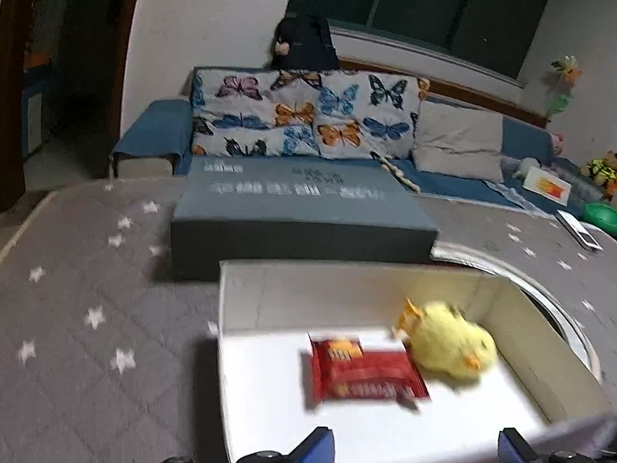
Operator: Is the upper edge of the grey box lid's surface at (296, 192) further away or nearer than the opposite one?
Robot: further away
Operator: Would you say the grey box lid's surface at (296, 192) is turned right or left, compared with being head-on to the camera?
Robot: right
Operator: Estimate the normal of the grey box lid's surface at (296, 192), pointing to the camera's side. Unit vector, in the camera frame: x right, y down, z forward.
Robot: x=0.13, y=-0.89, z=-0.45
